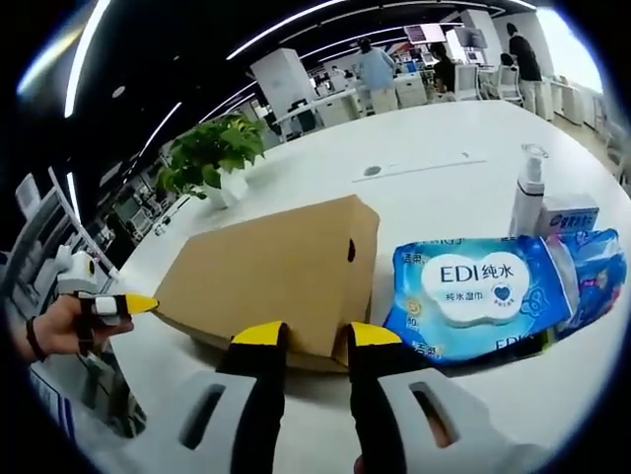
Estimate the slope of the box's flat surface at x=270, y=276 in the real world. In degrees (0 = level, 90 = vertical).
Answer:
7 degrees.
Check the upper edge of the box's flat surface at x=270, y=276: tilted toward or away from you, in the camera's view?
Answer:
Away from me.
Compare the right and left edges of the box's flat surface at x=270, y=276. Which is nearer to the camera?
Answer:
The right edge.
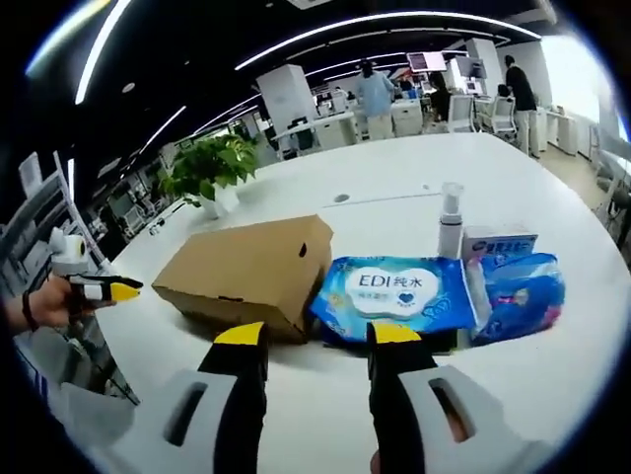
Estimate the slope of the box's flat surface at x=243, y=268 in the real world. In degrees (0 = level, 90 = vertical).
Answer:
2 degrees.
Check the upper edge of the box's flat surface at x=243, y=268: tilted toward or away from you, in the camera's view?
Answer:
Away from me.
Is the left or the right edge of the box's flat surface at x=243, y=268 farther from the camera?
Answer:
The left edge.
